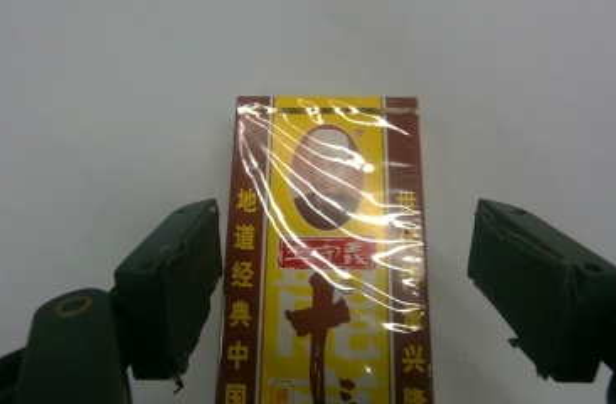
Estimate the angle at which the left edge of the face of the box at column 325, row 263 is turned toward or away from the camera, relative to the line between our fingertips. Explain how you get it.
Normal (right, down, forward): x=-0.03, y=-0.22, z=-0.98
Line between the fingertips: x=1.00, y=0.01, z=-0.01
Result: Away from the camera by 1°.
